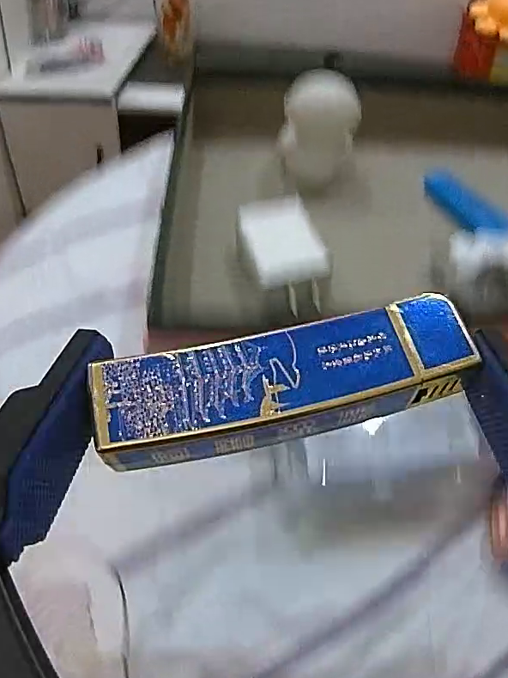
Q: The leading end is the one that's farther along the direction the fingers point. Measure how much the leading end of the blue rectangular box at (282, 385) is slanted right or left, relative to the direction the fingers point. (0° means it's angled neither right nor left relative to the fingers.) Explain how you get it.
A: Ends: right (470, 330); left (91, 423)
Axis, left to right (right, down, forward): [0.96, -0.21, 0.18]
Fingers: [0.04, -0.52, 0.86]
Result: Right by 72°.
